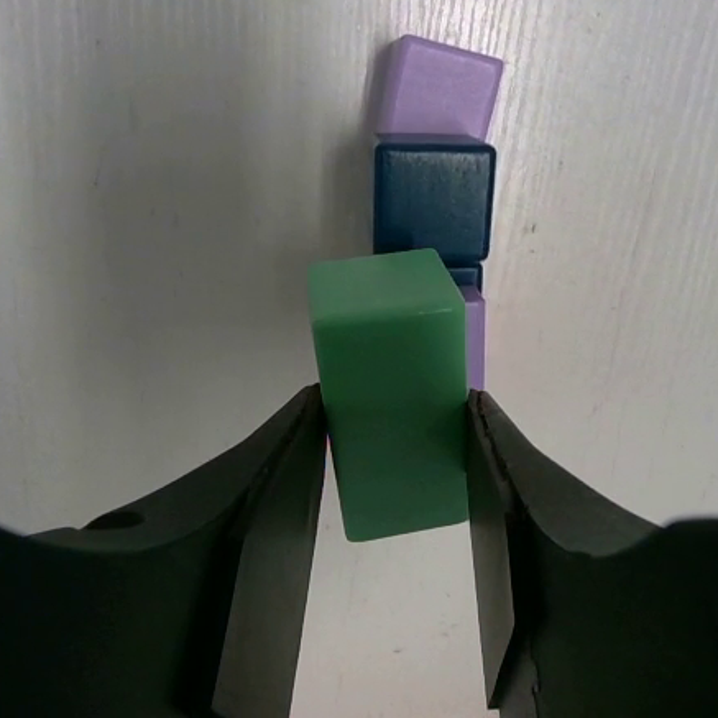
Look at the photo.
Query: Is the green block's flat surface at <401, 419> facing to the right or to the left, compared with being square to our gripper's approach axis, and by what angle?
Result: right by 13 degrees
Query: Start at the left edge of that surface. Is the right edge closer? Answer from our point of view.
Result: no
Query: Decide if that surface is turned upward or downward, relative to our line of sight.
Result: down
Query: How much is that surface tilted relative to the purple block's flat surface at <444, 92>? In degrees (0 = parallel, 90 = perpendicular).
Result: 7 degrees
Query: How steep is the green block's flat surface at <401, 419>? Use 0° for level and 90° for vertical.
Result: 5 degrees
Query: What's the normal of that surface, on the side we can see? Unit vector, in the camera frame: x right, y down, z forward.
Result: x=0.11, y=0.46, z=-0.88
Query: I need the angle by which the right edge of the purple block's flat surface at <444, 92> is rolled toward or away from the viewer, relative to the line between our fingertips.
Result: away by 8 degrees
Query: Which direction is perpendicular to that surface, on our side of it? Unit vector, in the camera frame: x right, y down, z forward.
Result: x=0.04, y=0.37, z=-0.93
